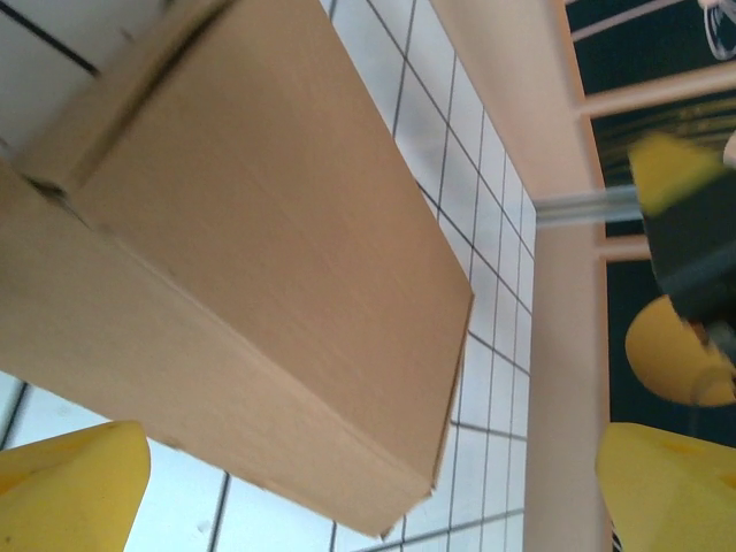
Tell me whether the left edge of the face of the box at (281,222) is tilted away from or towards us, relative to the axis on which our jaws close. towards
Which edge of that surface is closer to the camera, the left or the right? left
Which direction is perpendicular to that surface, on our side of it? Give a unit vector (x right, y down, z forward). (0.84, -0.05, -0.54)
